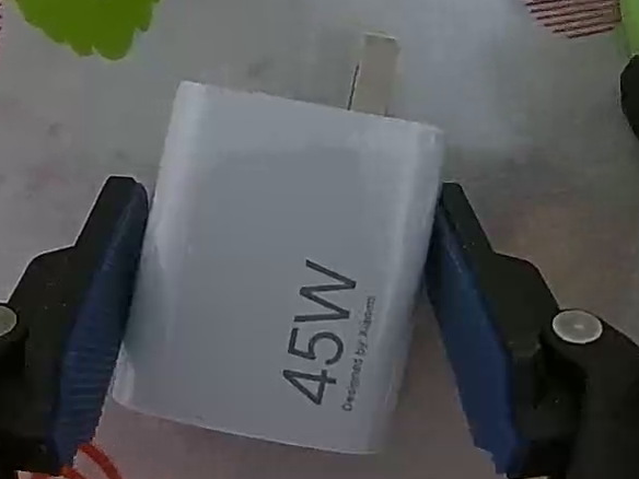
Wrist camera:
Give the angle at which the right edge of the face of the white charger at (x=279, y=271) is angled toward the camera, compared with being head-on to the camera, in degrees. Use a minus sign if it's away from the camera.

5

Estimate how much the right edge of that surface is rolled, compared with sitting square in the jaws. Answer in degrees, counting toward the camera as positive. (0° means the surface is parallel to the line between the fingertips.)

6

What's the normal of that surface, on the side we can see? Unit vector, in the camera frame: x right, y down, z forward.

x=-0.03, y=-0.03, z=-1.00

